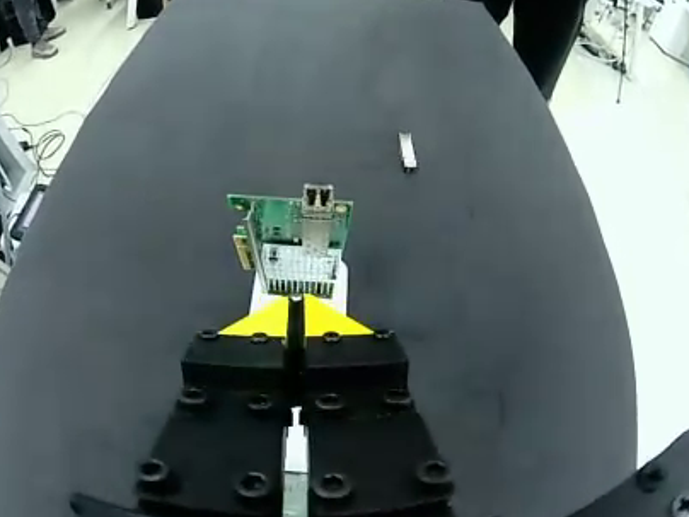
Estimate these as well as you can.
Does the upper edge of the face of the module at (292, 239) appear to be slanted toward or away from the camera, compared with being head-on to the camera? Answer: Toward.
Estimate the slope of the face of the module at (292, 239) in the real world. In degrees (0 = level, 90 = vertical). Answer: 85 degrees.
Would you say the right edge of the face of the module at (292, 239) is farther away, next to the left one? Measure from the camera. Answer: No.
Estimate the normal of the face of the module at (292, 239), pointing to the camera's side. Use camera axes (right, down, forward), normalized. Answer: [-0.07, 0.86, -0.50]
